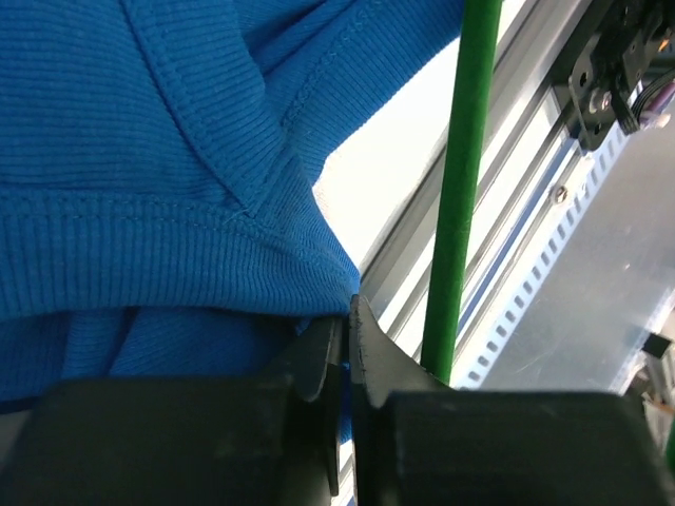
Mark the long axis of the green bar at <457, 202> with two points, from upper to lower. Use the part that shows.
<483, 0> and <433, 380>
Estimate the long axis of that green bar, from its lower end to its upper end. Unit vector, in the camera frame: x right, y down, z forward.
[0.11, -0.99, -0.09]
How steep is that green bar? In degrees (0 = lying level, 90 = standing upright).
11 degrees
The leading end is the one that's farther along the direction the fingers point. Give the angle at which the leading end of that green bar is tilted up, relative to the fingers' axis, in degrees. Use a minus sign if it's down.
45
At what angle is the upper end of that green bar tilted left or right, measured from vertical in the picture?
right by 8 degrees
